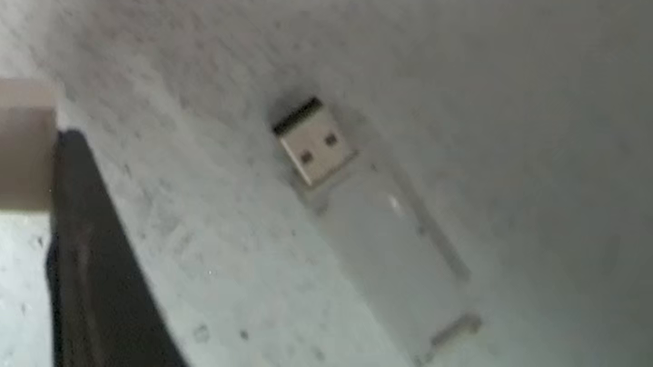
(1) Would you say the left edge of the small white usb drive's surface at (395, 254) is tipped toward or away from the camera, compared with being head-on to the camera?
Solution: Toward the camera.
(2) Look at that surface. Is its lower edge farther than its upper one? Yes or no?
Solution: Yes.
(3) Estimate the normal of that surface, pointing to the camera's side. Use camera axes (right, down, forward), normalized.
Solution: [0.43, 0.47, -0.77]
